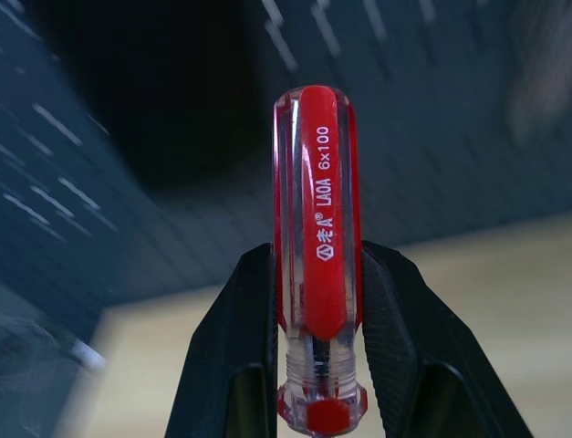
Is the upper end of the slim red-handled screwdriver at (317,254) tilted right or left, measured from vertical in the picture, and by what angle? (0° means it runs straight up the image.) 0°
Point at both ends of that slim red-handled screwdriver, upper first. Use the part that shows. (317,85) and (317,437)
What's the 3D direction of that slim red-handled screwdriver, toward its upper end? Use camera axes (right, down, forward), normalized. x=0.01, y=-0.99, z=0.11
